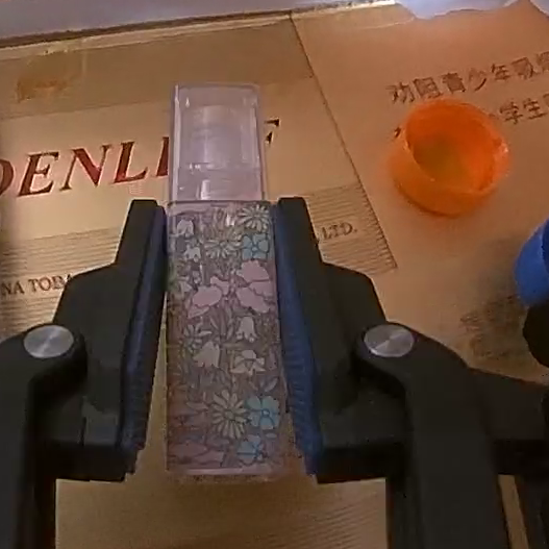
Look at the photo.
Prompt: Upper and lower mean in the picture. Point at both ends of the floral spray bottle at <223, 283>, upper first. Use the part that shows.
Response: <216, 83> and <229, 481>

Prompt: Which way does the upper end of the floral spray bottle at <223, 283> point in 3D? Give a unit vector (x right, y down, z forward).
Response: (-0.07, -0.95, 0.30)

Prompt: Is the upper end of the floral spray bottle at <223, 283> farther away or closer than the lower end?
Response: farther away

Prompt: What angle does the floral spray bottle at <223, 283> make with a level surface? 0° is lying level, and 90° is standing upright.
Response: 1°

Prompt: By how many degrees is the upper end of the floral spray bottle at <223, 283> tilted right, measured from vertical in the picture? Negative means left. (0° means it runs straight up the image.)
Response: -2

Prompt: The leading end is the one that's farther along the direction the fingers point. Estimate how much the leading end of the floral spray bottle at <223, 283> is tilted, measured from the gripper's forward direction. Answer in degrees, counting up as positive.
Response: 37

